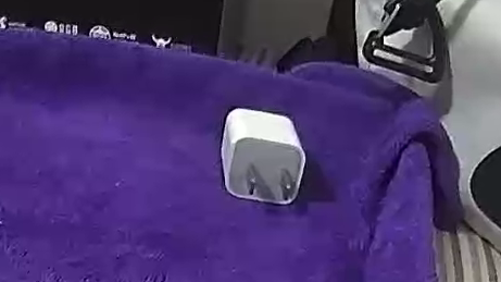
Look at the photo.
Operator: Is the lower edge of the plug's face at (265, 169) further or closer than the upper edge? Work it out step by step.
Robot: Normal (right, down, forward): (0.03, 0.29, -0.96)
Result: further
